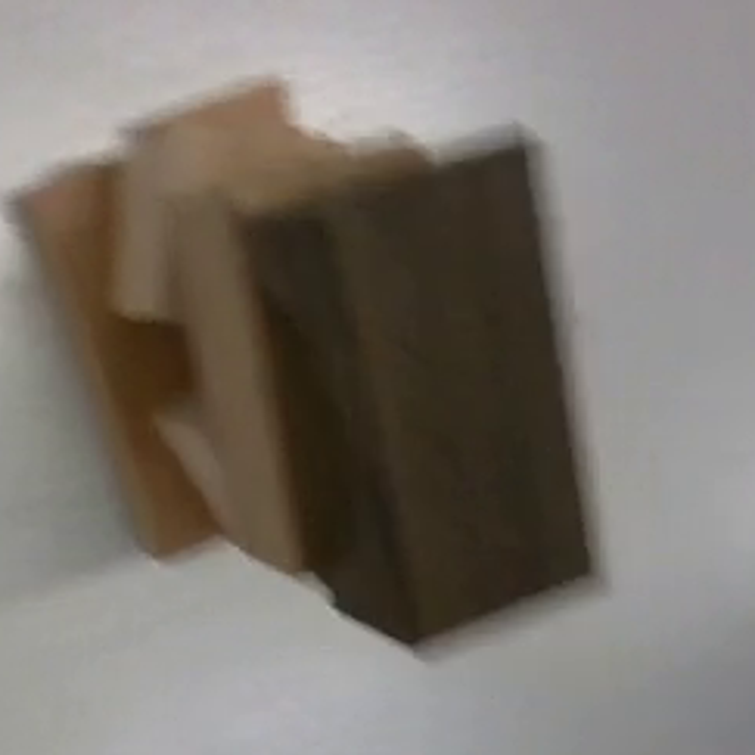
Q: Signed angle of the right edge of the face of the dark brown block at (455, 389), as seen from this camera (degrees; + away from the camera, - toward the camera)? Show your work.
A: Normal (right, down, forward): [0.41, 0.05, -0.91]
Result: 27
